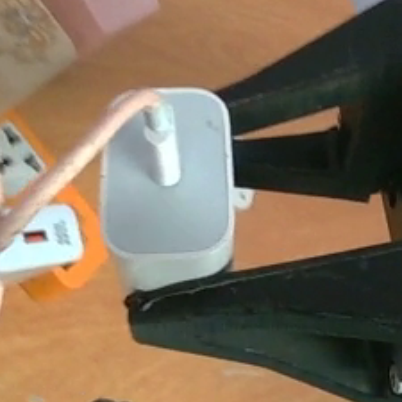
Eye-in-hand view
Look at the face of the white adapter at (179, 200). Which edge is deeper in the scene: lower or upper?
the upper edge
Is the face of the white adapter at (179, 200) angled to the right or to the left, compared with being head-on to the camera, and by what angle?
to the left by 3 degrees
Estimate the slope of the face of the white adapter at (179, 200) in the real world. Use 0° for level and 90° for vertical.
46 degrees
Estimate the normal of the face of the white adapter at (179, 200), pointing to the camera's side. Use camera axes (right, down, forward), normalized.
[-0.02, -0.41, -0.91]
